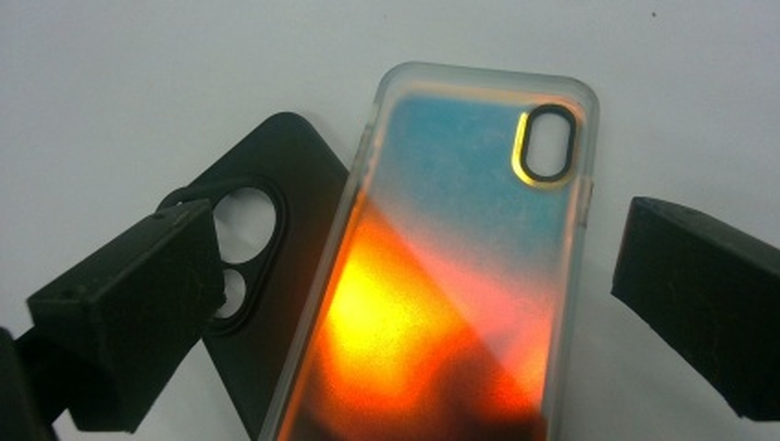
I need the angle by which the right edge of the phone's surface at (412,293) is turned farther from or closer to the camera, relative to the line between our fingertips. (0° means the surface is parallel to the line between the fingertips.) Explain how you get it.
Normal (right, down, forward): [-0.17, -0.34, -0.92]
Line between the fingertips: [1.00, 0.01, 0.01]
Result: Closer to the camera by 11°.
